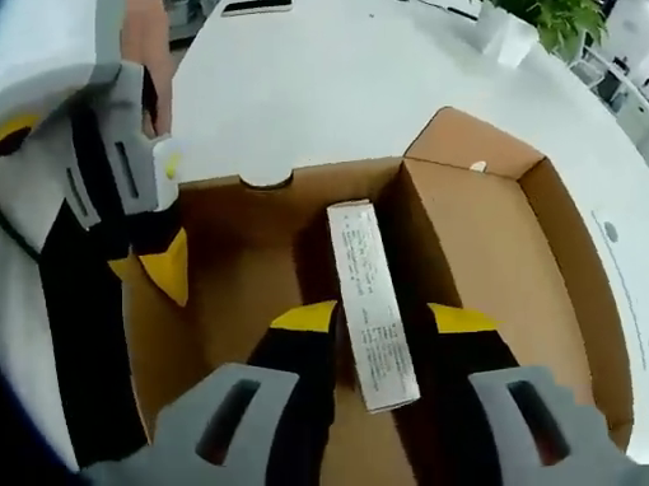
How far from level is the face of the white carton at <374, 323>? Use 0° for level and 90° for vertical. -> 2°
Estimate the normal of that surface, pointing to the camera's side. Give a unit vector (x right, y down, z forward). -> x=0.05, y=-0.41, z=-0.91
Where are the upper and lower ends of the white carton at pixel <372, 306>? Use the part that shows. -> <349, 201> and <397, 408>
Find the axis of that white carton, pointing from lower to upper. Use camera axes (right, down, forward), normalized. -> x=-0.13, y=-0.91, z=0.40
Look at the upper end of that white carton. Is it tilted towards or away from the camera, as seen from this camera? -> Away
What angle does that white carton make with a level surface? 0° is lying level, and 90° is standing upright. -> 1°
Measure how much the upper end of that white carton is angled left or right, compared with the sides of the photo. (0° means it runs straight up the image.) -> Left by 13°
